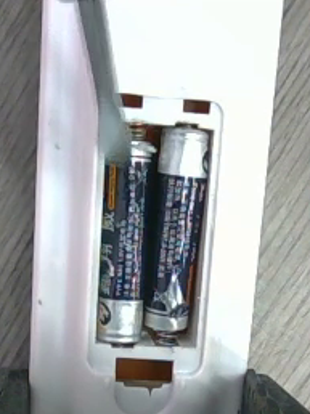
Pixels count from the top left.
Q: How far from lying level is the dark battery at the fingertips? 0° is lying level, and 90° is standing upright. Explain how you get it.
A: Ends: upper (188,127); lower (166,337)
Axis, lower to upper (right, down, forward): [0.10, -0.99, -0.07]
Up: [0.13, 0.04, -0.99]
Result: 2°
